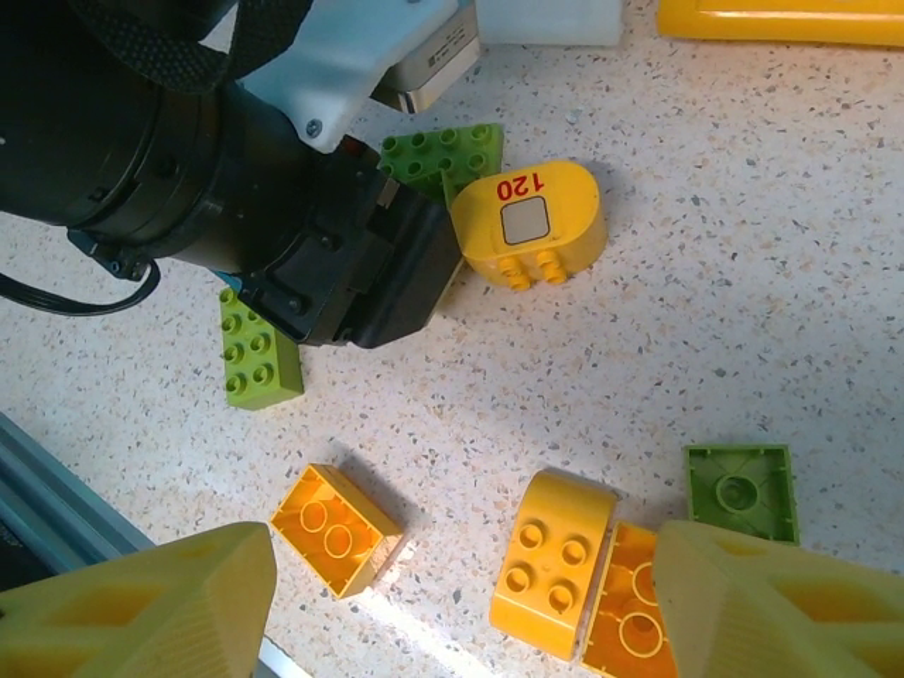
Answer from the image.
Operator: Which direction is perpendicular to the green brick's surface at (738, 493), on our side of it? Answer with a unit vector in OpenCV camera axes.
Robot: (-0.33, -0.26, -0.91)
